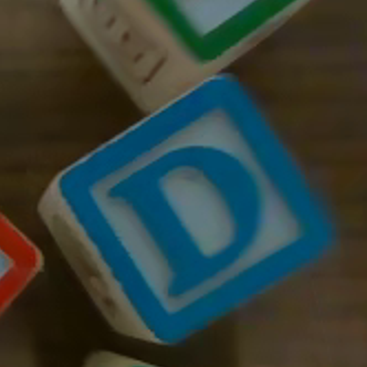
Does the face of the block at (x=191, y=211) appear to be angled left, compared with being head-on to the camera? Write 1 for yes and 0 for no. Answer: 0
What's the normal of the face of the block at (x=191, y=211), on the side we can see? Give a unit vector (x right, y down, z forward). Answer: x=0.26, y=-0.17, z=-0.95
